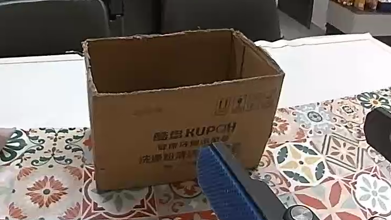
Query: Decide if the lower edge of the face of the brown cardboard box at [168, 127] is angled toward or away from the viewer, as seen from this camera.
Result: away
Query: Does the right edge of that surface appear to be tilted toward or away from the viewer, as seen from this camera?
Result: away
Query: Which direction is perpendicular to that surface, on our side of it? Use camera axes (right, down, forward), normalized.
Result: [0.31, 0.58, -0.75]
